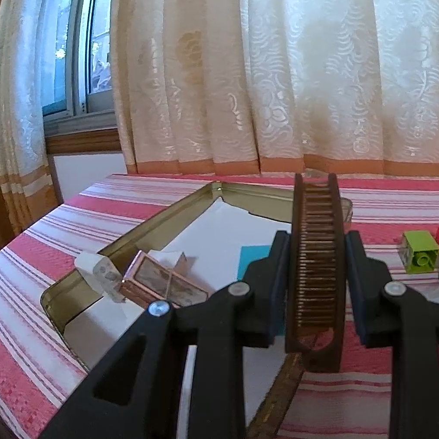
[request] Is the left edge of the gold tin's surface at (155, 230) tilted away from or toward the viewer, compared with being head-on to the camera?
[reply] toward
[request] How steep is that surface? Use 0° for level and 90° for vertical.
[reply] 88 deg
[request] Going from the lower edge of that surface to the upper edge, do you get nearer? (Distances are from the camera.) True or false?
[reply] true
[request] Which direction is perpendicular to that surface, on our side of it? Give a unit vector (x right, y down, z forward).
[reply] (0.81, 0.15, -0.57)
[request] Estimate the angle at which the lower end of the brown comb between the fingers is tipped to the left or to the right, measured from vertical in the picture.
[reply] left by 1 deg
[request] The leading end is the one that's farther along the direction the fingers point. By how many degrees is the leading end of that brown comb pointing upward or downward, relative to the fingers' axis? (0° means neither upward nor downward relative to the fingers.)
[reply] up by 32 deg
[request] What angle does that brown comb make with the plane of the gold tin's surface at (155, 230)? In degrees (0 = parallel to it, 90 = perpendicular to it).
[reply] 13 deg
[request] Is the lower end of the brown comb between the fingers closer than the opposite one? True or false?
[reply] true
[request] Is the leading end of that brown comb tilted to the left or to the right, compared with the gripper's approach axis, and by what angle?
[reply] right by 1 deg
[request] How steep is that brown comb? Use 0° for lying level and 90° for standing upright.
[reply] 27 deg
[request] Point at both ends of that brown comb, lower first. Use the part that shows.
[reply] (315, 373) and (318, 174)
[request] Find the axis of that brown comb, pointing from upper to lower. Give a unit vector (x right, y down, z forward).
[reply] (-0.23, 0.84, -0.49)
